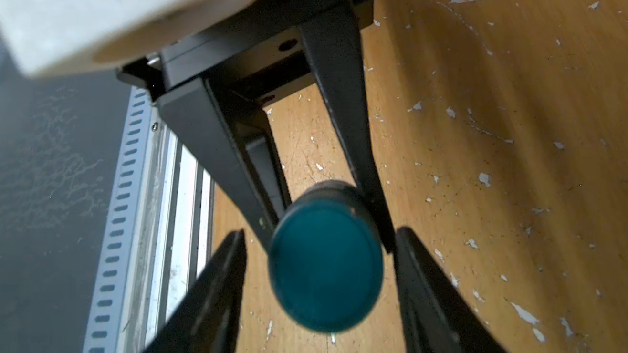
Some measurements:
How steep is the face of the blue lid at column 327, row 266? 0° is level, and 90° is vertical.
24°

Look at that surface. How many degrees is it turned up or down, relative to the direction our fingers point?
up by 36°

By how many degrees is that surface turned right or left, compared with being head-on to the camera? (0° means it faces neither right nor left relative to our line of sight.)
left by 3°

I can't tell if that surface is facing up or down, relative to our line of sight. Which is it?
down

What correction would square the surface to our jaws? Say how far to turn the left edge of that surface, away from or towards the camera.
turn it towards the camera by 5°

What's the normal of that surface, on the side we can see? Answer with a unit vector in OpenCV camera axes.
(-0.08, 0.14, -0.99)

